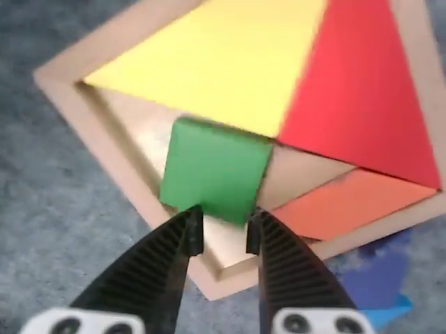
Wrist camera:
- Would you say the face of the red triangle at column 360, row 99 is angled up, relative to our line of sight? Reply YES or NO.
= NO
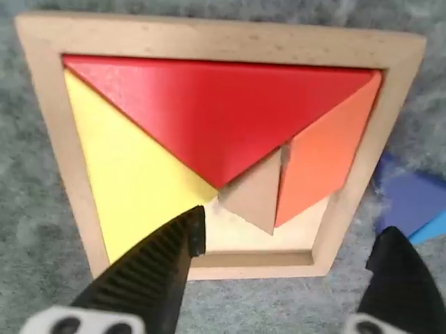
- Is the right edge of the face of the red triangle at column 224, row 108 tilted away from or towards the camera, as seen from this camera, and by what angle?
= 5 deg away
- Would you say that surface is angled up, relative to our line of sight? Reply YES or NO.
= NO
